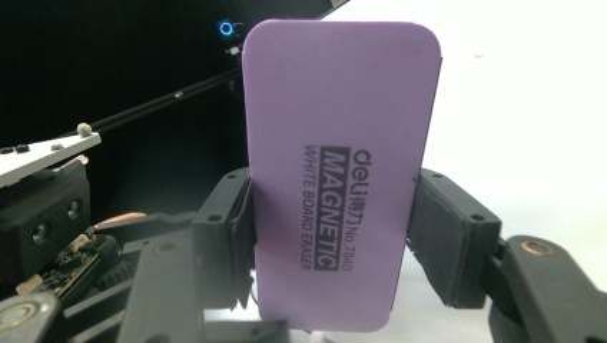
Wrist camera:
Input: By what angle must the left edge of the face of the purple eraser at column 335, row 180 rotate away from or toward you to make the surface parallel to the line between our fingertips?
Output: Turn it 2 degrees toward me
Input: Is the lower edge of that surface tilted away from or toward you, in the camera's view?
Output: Away
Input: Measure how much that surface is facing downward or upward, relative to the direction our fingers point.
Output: 1 degree up
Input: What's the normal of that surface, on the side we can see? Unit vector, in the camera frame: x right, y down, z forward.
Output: (-0.03, 0.29, -0.96)
